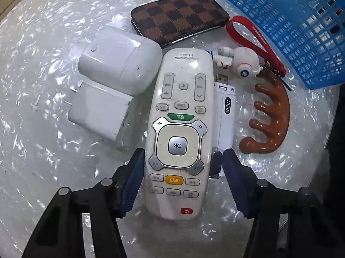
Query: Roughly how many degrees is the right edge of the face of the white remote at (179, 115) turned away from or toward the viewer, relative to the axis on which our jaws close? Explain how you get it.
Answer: Normal (right, down, forward): [-0.03, -0.13, -0.99]
Line between the fingertips: [1.00, 0.01, -0.07]
Result: 3 degrees away from the viewer
